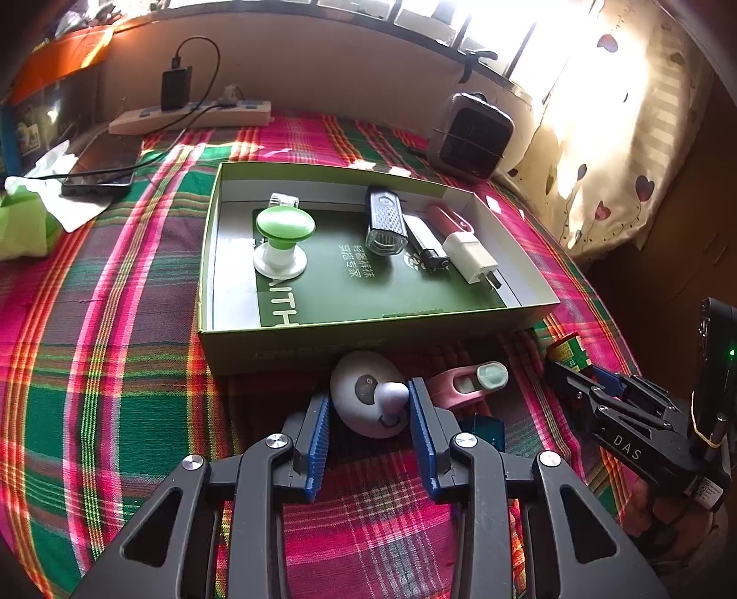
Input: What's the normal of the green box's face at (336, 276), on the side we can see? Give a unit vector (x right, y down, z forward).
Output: x=0.31, y=-0.62, z=-0.72
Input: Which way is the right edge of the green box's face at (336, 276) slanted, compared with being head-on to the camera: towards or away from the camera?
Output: Away
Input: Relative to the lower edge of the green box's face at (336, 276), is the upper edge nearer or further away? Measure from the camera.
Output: Further away
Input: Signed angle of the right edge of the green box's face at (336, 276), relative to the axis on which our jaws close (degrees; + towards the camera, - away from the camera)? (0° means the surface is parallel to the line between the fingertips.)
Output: -17
